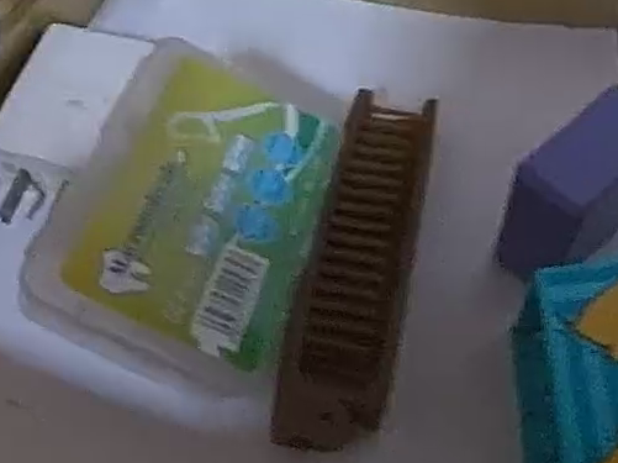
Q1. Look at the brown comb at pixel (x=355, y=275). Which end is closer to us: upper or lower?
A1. The lower end

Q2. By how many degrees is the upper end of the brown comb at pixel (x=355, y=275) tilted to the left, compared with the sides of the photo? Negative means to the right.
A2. -14

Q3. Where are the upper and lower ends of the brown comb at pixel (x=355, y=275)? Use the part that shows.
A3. (x=398, y=93) and (x=306, y=450)

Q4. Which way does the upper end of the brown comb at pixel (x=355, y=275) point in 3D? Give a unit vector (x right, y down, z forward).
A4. [0.24, -0.83, 0.51]

